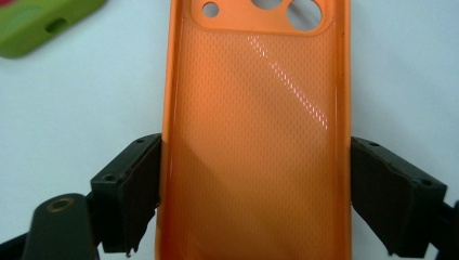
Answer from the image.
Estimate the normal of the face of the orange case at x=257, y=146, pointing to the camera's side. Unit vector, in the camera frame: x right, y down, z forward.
x=0.02, y=-0.14, z=-0.99
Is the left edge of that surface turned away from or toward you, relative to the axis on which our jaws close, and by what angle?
Toward me by 1°.
